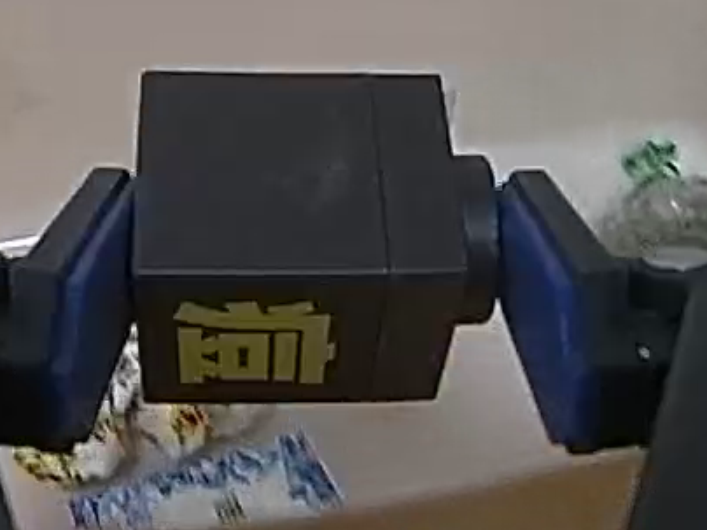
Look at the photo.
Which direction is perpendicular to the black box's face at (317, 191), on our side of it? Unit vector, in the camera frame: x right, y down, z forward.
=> x=0.04, y=-0.63, z=-0.78
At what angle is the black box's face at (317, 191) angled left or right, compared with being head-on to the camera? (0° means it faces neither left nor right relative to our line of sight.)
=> 2° right
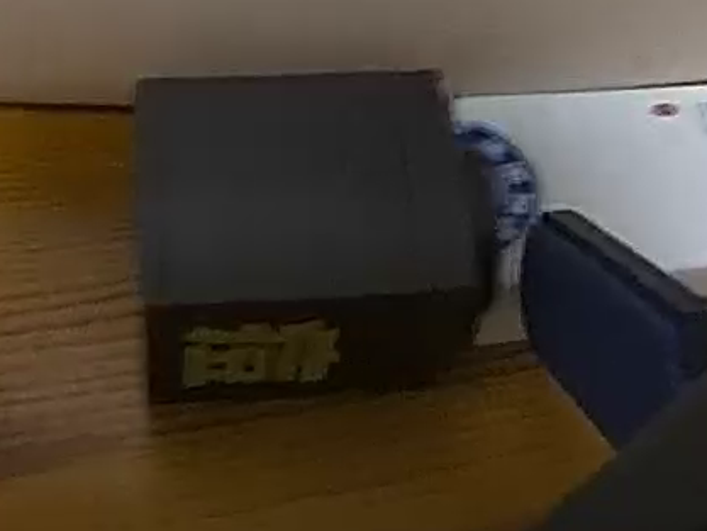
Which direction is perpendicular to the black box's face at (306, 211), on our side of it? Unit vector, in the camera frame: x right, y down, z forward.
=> x=0.12, y=-0.42, z=-0.90
